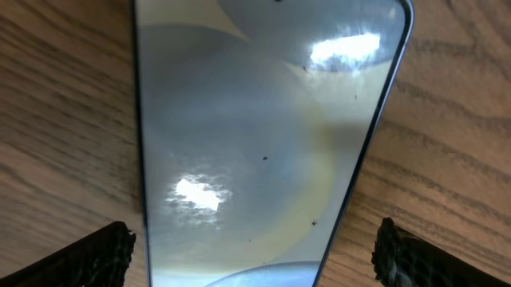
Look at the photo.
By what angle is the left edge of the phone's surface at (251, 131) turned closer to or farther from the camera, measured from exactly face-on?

Closer to the camera by 1°

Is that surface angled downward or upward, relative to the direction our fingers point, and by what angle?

Upward by 1°

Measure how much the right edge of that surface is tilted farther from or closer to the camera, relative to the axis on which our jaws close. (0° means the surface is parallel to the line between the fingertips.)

Farther from the camera by 2°

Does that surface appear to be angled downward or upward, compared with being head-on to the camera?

Downward

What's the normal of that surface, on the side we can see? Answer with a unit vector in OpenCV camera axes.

(0.03, 0.42, -0.91)

